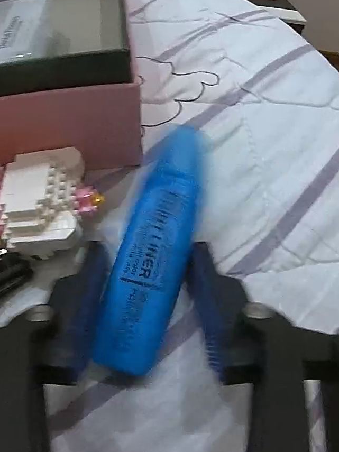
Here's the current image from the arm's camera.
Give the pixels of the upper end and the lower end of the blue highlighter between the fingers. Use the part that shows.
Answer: (190, 127) and (117, 371)
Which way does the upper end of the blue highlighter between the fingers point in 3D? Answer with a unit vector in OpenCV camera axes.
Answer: x=0.24, y=-0.88, z=0.41
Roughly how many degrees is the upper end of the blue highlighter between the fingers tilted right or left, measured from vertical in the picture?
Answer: Right by 17°
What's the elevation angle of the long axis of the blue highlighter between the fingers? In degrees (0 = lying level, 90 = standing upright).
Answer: 4°
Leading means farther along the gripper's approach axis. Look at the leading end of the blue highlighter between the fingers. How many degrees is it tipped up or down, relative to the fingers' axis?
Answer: Up by 42°
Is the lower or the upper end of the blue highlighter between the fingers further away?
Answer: Upper
